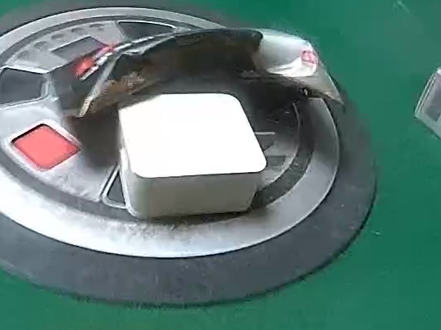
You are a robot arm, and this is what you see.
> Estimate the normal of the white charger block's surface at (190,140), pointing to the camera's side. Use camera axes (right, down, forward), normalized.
[0.15, -0.68, -0.72]
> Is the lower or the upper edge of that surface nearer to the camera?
Lower.
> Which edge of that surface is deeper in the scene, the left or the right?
Right.
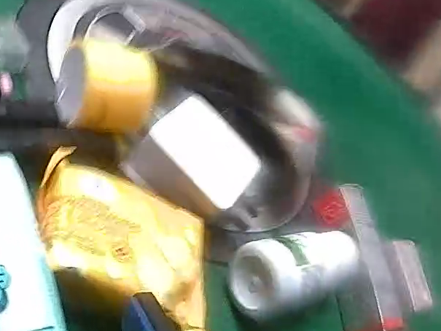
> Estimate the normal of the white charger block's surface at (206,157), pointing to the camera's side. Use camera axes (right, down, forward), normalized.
[0.54, -0.55, -0.63]
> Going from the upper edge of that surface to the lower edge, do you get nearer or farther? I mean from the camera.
Nearer.
